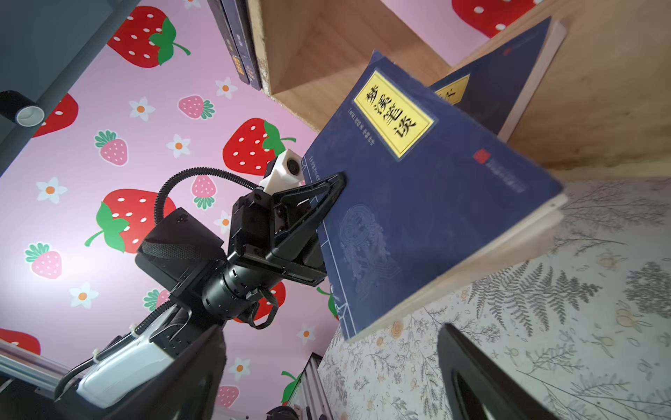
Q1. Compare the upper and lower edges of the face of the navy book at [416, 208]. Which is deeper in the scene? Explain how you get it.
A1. Normal (right, down, forward): (-0.74, -0.29, -0.61)
Result: Upper

